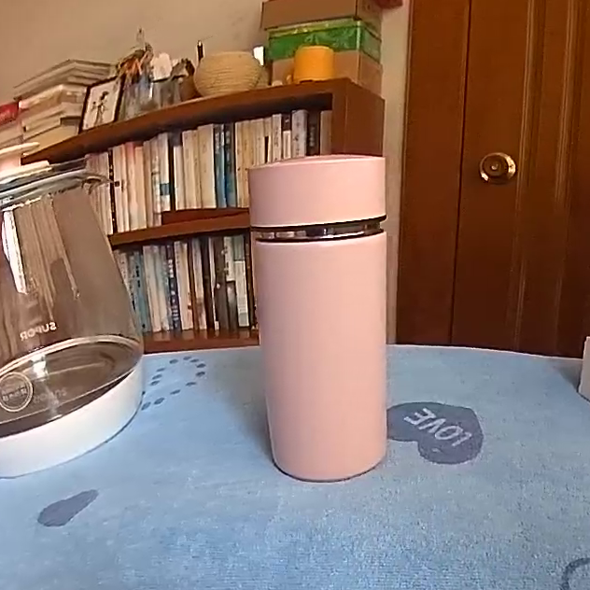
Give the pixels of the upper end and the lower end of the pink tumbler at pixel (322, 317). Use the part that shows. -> (317, 156) and (334, 480)
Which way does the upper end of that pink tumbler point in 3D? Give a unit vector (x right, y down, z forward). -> x=-0.09, y=-0.97, z=-0.23
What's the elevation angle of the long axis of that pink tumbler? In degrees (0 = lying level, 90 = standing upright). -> 88°
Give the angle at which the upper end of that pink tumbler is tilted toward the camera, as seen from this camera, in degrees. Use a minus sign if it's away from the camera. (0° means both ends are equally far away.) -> 17
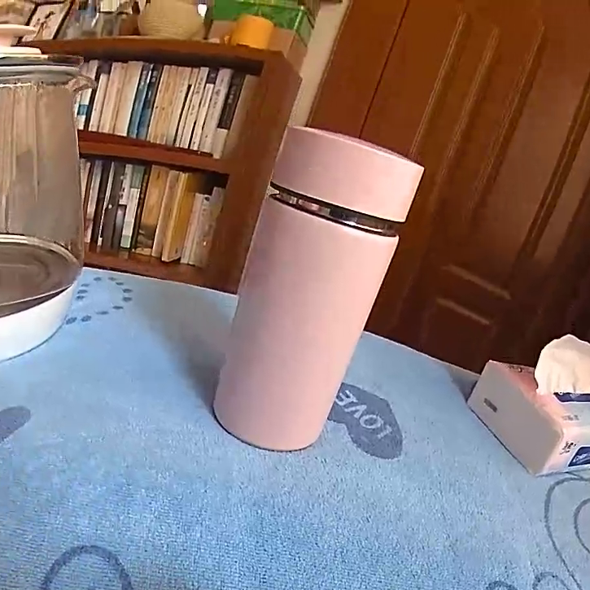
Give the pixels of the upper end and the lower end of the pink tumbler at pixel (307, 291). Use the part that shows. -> (357, 139) and (259, 448)
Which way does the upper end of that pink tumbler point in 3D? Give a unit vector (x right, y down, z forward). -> x=0.27, y=-0.91, z=-0.32
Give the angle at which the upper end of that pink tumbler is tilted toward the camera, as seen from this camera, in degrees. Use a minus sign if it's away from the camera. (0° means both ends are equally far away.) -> 20
